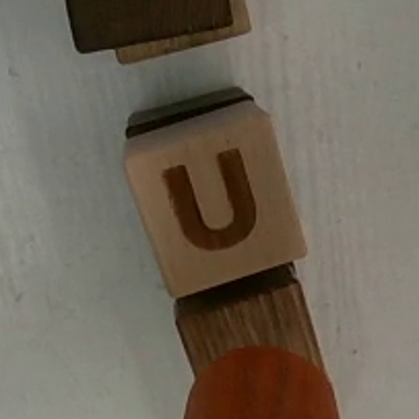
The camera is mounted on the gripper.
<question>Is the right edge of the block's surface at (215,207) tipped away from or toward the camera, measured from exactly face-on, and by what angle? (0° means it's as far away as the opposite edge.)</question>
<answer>away by 3°</answer>
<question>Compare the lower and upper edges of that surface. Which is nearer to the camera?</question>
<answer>upper</answer>
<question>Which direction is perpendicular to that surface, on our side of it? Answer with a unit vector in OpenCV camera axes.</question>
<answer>(0.05, 0.19, -0.98)</answer>
